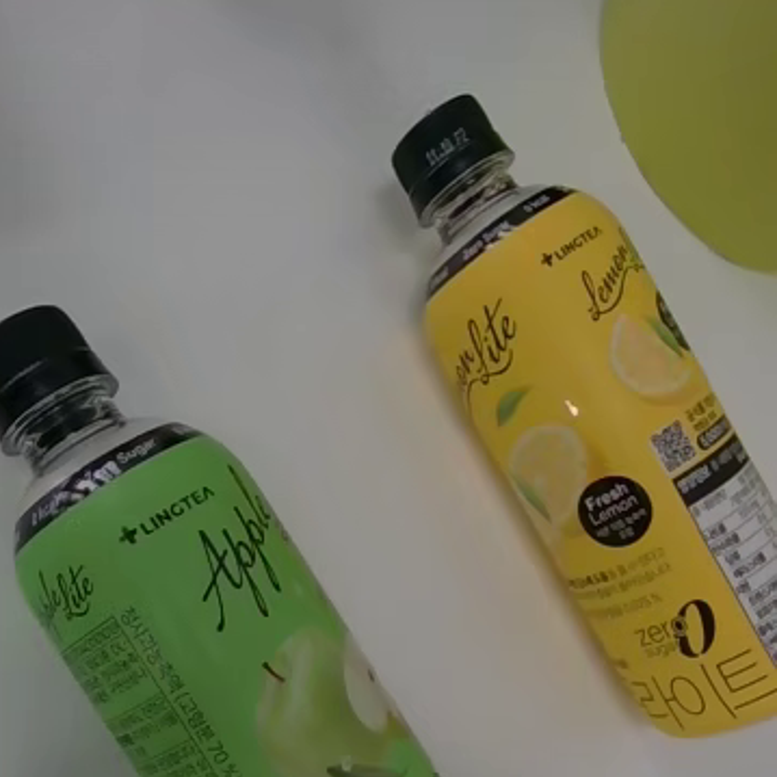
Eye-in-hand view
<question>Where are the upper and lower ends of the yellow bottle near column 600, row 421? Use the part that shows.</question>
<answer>column 432, row 112 and column 758, row 719</answer>
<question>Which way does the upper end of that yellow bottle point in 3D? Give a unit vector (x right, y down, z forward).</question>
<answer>[-0.50, -0.85, 0.16]</answer>
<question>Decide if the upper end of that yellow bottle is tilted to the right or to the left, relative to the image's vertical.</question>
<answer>left</answer>
